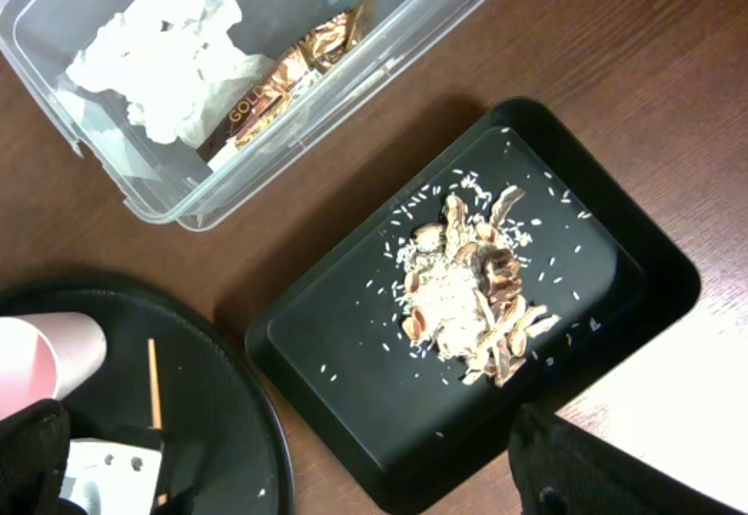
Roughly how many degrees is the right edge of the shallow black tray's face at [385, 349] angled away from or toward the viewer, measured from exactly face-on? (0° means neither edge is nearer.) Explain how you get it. Normal (right, down, forward): x=0.03, y=0.04, z=-1.00
Result: away from the viewer by 3°
